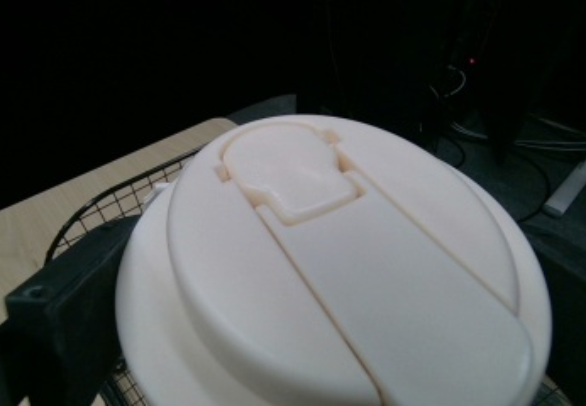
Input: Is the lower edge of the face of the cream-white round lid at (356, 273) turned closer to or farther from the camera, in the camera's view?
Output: closer to the camera
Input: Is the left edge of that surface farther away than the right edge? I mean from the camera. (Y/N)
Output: N
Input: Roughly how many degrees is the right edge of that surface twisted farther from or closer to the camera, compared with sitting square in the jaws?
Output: farther from the camera by 3 deg
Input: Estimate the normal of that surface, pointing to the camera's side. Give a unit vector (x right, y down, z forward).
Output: [0.08, -0.68, -0.73]
